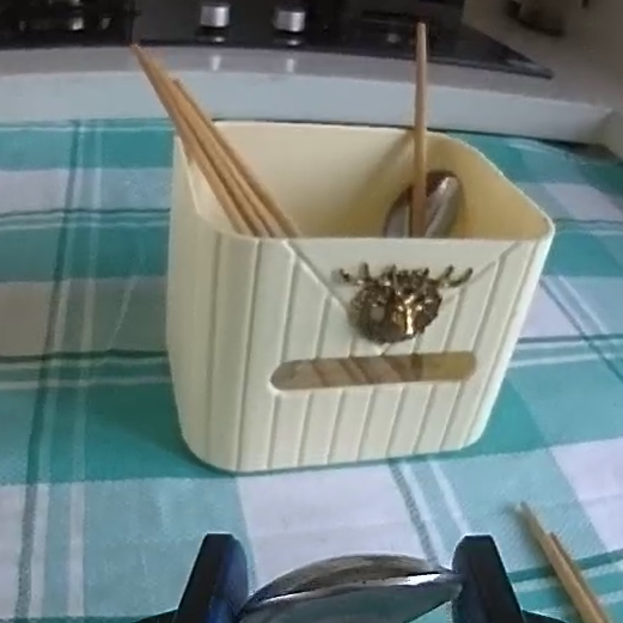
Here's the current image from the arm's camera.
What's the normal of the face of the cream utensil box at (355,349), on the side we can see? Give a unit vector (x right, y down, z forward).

(0.24, 0.57, -0.78)

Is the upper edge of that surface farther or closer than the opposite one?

Closer.

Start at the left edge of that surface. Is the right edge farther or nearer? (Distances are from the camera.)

Farther.

